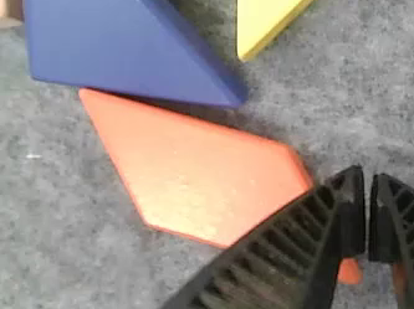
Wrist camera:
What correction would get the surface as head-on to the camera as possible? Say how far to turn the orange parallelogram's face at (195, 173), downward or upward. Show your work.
Normal (right, down, forward): x=-0.29, y=0.09, z=-0.95
Result: Turn it upward by 7°.
